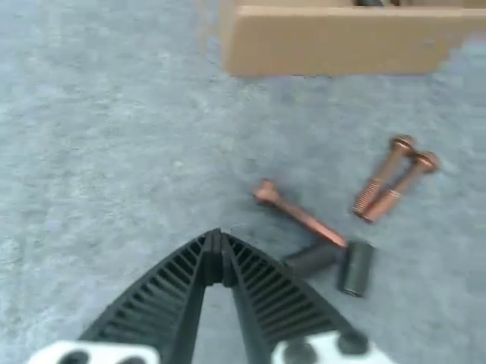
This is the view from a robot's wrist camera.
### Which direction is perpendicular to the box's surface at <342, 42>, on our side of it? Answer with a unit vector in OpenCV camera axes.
[0.10, 0.96, -0.27]

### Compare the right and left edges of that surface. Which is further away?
the right edge

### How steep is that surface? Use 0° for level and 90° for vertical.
89 deg

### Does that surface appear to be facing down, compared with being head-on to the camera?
yes

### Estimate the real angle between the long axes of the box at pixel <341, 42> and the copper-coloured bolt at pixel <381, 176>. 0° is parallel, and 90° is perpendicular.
46 deg

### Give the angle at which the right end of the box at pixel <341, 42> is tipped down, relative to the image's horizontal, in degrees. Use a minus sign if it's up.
-1

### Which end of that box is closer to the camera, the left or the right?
the left end

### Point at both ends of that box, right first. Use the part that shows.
<484, 41> and <219, 44>

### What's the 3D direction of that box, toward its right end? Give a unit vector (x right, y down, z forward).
[0.99, -0.07, 0.12]

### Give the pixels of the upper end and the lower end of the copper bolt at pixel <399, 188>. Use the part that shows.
<432, 153> and <367, 221>

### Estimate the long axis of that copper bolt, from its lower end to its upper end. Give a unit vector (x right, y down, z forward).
[0.73, -0.65, 0.23]

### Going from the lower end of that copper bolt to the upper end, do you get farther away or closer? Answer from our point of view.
farther away

